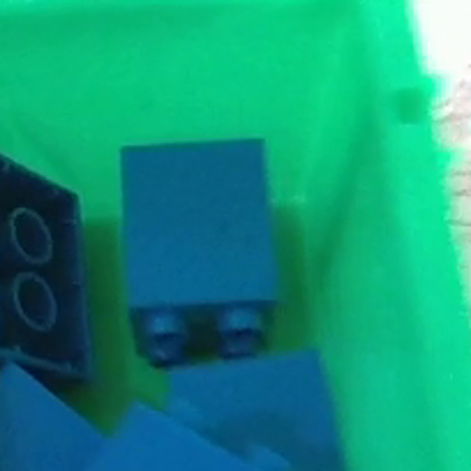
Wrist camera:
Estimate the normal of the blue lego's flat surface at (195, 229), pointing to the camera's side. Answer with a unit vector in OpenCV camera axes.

[0.03, -0.44, -0.90]

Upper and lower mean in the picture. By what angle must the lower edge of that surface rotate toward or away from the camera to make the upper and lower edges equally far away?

Turn it away from the camera by 27 degrees.

